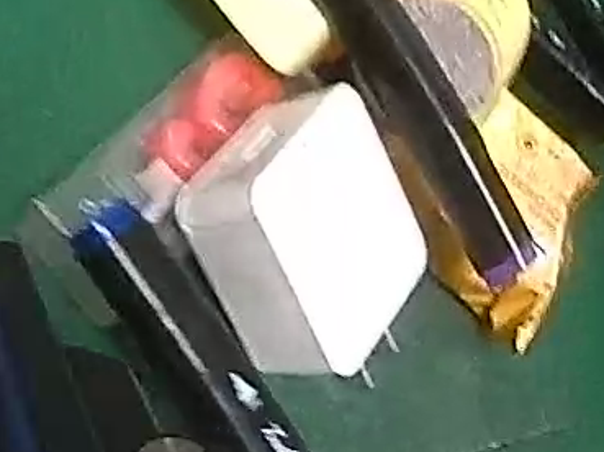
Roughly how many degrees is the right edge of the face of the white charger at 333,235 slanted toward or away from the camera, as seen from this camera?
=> Away from the camera by 47 degrees.
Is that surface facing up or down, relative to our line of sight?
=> Up.
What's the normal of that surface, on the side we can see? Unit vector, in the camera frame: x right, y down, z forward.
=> [0.70, -0.17, -0.69]
